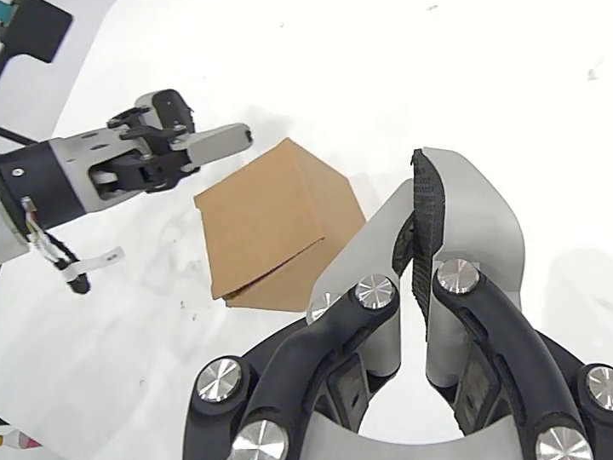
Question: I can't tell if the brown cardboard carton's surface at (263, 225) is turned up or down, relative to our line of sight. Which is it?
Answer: Up.

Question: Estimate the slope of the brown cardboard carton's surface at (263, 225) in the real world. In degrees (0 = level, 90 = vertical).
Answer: 2 deg.

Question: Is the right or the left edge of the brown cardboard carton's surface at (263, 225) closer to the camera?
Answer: The right edge.

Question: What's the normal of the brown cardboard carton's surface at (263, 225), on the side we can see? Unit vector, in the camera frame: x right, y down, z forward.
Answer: x=-0.58, y=-0.23, z=-0.78

